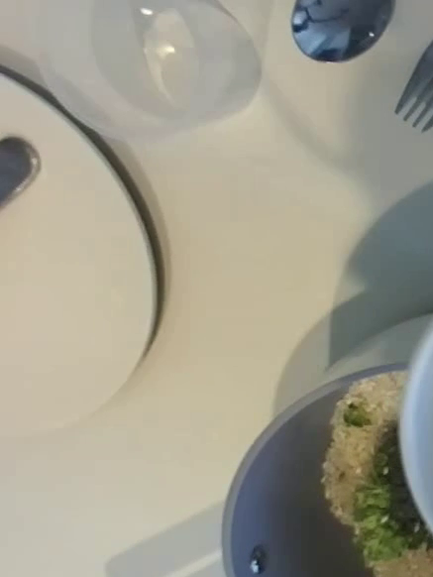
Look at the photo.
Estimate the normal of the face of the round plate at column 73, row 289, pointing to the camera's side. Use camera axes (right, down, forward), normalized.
x=-0.47, y=0.26, z=-0.85
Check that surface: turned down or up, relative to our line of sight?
Down.
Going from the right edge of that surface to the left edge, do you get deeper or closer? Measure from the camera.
Deeper.
